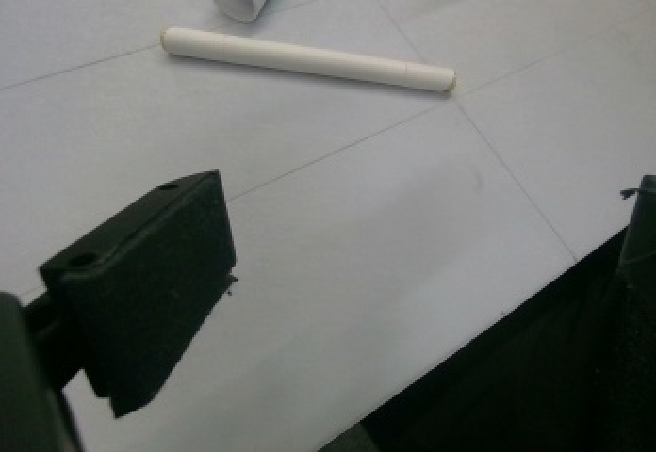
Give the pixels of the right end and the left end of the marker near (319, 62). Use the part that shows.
(456, 81) and (161, 40)
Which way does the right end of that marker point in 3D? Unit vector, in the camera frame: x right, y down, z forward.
[1.00, 0.08, 0.01]
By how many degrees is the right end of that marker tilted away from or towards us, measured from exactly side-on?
3 degrees towards us
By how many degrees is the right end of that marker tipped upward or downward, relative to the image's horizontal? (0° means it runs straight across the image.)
8 degrees downward
